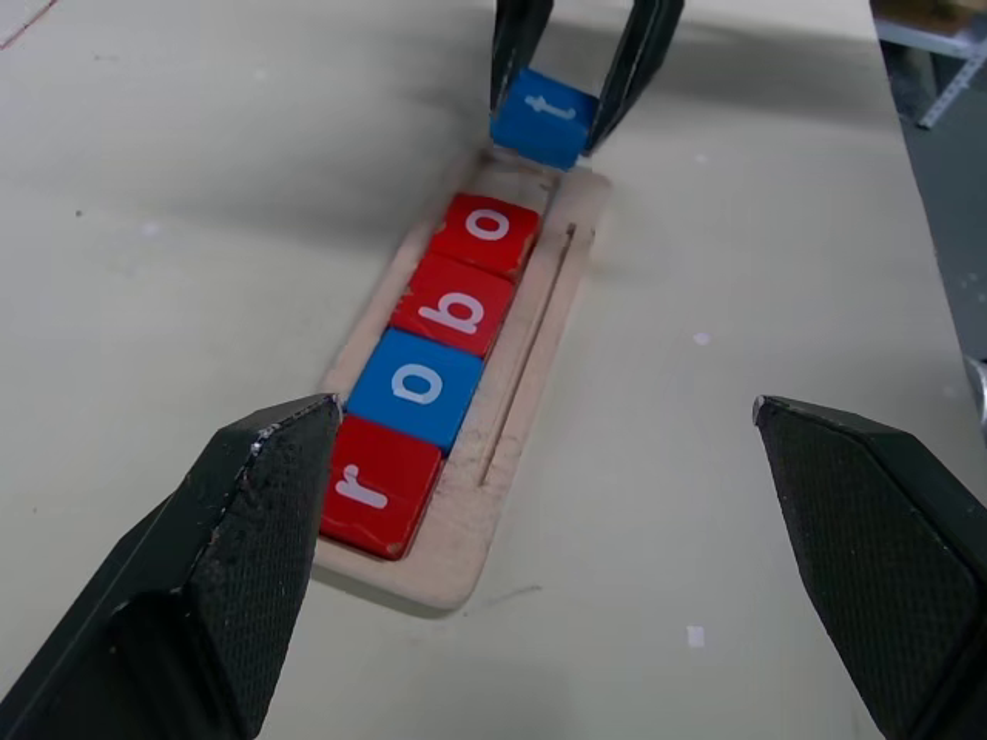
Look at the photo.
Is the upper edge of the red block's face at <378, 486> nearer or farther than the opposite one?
farther
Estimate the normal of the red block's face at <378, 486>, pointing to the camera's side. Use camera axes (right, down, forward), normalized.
x=0.12, y=-0.52, z=-0.85
